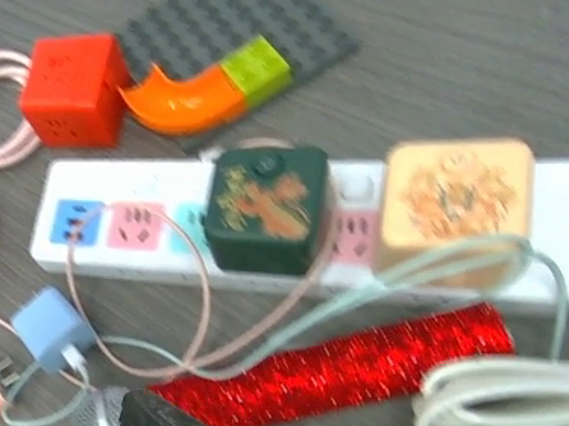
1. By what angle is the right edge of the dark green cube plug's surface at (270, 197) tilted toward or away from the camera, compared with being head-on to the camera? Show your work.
Normal (right, down, forward): [-0.06, -0.42, -0.90]
Result: toward by 5°
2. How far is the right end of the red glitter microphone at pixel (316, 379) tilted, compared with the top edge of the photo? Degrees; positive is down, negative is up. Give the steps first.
Ends: right (505, 328); left (160, 421)
Result: -15
